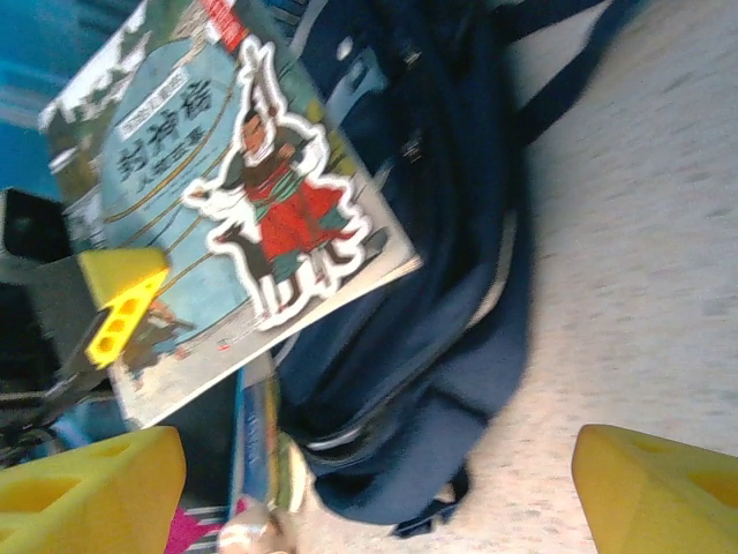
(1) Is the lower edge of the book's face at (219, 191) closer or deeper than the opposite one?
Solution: Closer
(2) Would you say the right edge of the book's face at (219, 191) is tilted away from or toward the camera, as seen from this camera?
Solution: Toward
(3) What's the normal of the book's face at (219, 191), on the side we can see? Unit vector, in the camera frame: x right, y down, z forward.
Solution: x=-0.41, y=-0.12, z=-0.90
